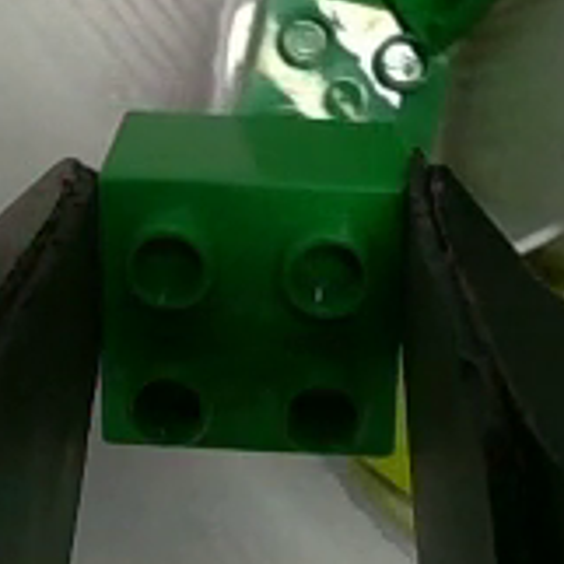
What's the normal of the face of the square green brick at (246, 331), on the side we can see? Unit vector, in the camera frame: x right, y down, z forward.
(-0.07, 0.44, -0.89)
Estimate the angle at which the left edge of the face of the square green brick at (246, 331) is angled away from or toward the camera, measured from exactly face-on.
away from the camera by 6°
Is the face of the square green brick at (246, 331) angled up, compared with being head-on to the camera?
no
